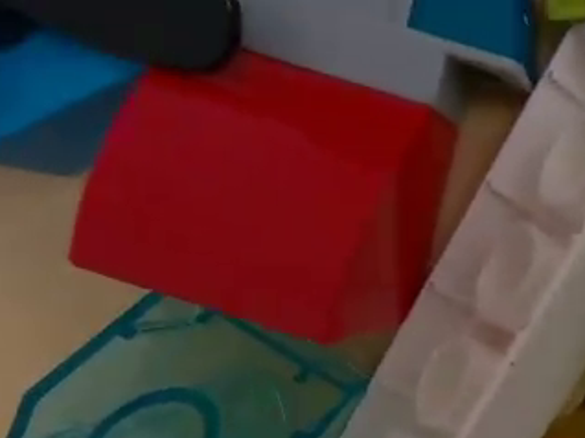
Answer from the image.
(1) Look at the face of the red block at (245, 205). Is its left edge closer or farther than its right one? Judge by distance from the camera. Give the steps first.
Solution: Normal (right, down, forward): x=-0.43, y=-0.16, z=-0.89
Result: farther
